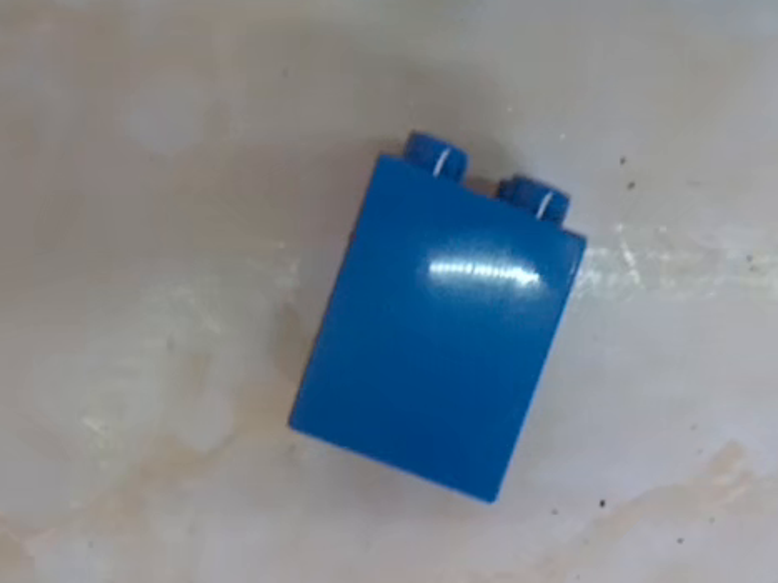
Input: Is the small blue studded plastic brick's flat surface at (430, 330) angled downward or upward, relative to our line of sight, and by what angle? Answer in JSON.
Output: {"direction": "down", "degrees": 5}
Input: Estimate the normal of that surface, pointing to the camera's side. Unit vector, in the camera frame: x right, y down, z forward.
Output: x=-0.03, y=0.06, z=-1.00
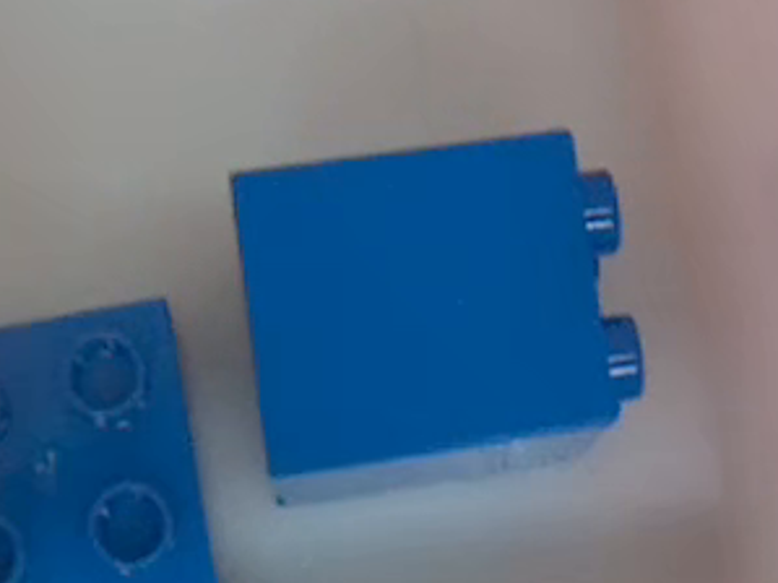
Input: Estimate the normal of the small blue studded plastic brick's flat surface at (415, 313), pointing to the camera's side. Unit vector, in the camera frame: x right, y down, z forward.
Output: x=0.01, y=-0.19, z=-0.98
